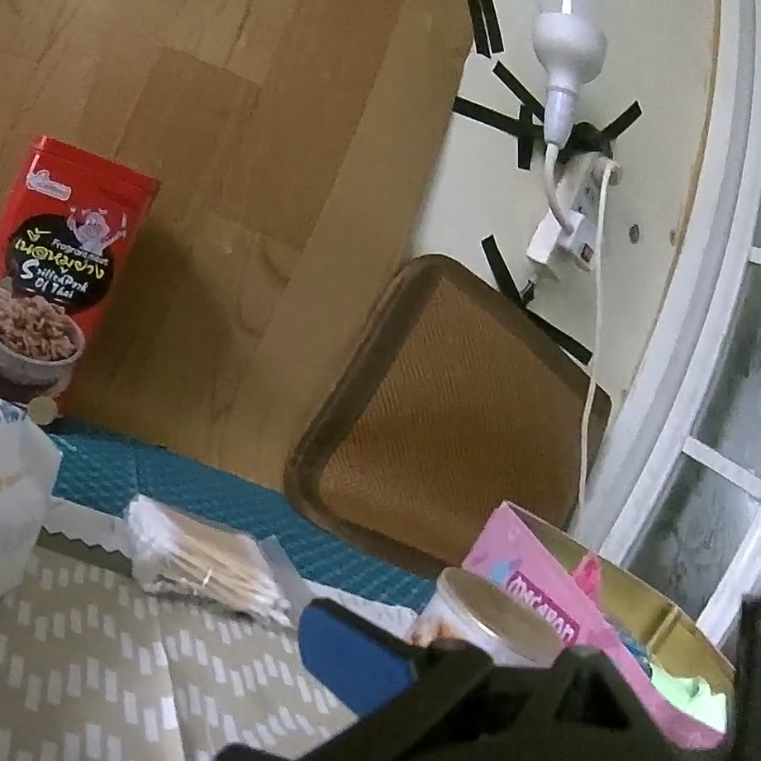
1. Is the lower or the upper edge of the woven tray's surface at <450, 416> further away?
Lower.
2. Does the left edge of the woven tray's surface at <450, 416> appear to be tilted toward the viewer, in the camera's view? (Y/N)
Y
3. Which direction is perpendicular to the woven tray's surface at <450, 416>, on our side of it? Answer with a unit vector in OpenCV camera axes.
(0.41, 0.17, -0.90)
